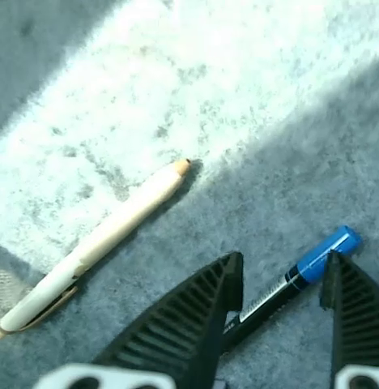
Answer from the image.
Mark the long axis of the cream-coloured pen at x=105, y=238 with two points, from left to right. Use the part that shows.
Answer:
x=3, y=340 and x=188, y=157
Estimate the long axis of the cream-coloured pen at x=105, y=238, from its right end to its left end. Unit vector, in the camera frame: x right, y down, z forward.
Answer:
x=-0.65, y=0.62, z=0.43
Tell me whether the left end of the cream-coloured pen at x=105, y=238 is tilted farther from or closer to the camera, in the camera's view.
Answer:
Farther from the camera
